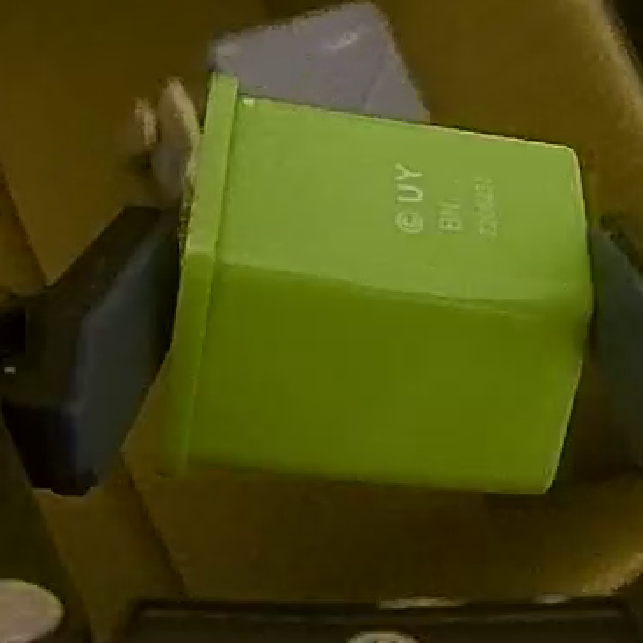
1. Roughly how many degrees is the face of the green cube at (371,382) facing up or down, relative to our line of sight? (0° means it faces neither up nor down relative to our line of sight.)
Down by 33°
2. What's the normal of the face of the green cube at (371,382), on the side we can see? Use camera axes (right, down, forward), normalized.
(0.02, 0.50, -0.86)
